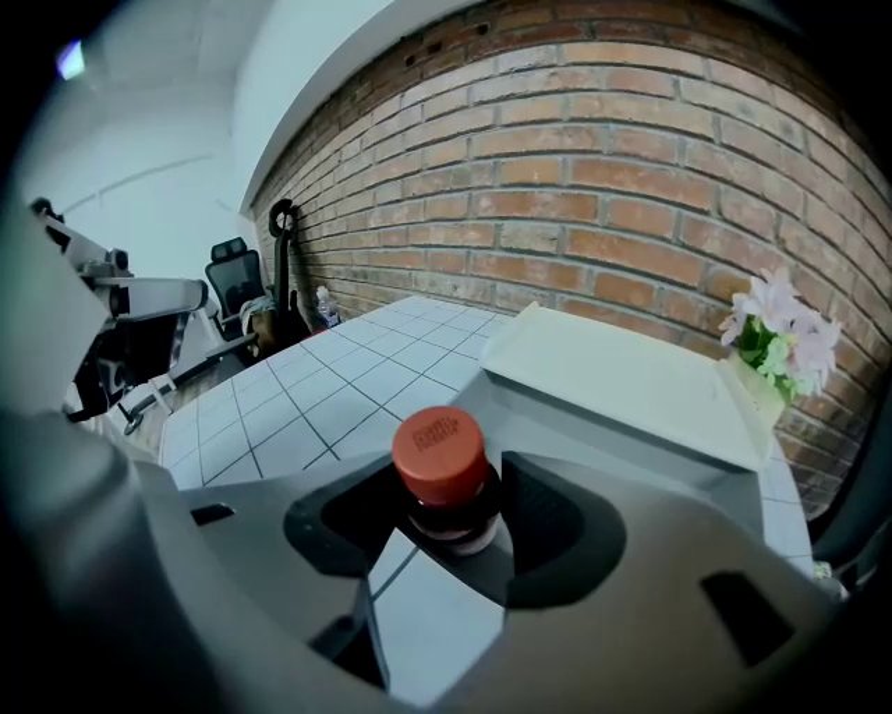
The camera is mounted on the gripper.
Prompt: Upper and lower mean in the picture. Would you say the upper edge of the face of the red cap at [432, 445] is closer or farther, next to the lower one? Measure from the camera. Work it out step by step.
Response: Normal (right, down, forward): (-0.08, -0.82, -0.56)
Result: farther

